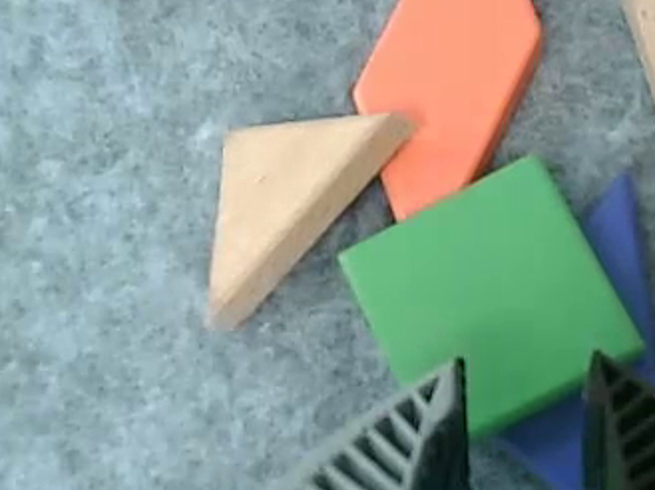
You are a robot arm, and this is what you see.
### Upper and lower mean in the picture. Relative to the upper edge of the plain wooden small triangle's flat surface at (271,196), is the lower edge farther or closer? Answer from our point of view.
closer

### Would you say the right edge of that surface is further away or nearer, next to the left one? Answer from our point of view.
nearer

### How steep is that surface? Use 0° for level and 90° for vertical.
15°

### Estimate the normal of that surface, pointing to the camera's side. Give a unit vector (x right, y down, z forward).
x=-0.53, y=-0.28, z=-0.80

